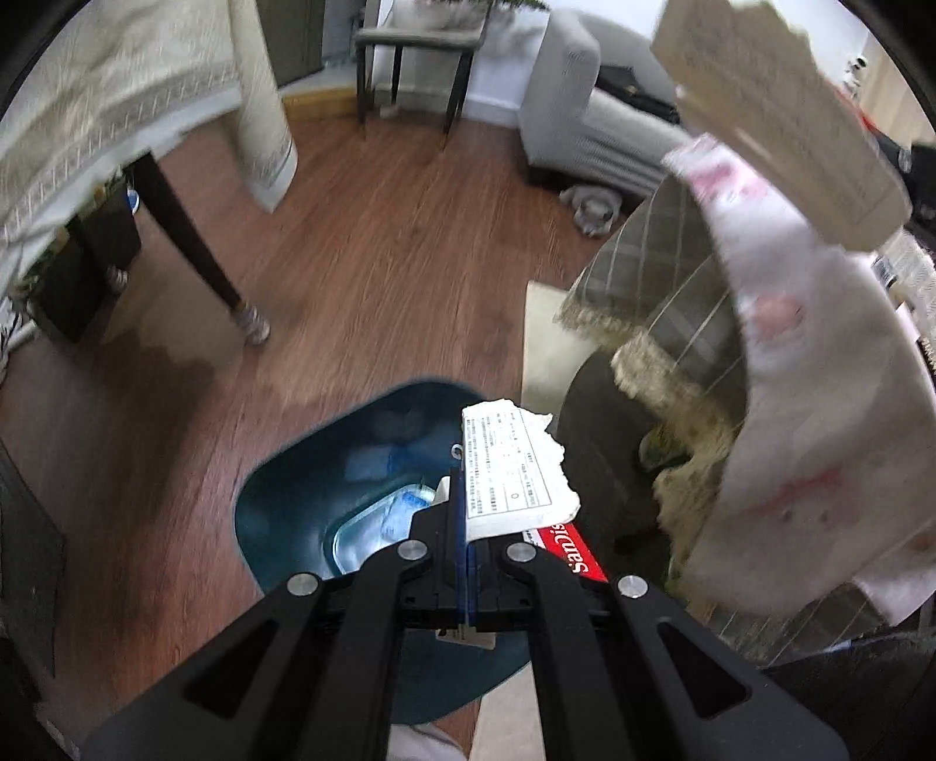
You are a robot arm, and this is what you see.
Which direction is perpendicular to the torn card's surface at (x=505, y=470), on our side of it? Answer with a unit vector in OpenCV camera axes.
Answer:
(-0.16, -0.90, -0.41)
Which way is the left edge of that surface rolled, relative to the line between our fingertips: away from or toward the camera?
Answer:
away
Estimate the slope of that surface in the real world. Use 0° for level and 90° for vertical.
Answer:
40 deg
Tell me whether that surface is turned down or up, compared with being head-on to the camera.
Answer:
up
